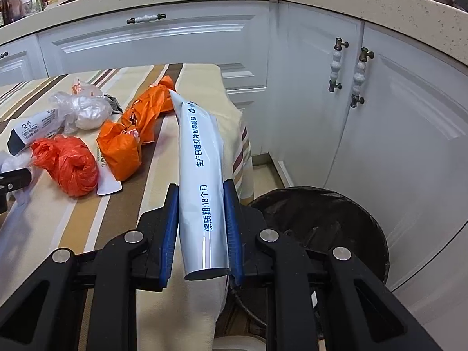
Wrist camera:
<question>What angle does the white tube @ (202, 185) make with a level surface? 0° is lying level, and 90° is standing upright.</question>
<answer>13°</answer>
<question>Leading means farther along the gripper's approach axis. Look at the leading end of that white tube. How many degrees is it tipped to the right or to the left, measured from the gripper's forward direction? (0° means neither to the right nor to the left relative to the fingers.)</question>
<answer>left by 3°</answer>
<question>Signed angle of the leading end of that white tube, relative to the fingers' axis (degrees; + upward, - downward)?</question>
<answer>31</answer>
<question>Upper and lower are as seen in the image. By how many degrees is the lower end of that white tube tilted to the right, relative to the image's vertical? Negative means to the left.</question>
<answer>3</answer>
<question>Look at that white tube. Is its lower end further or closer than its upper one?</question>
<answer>closer</answer>
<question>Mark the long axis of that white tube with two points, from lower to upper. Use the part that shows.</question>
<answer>(207, 279) and (196, 89)</answer>
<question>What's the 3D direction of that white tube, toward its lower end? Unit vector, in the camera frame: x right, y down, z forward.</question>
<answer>(0.13, 0.83, -0.54)</answer>
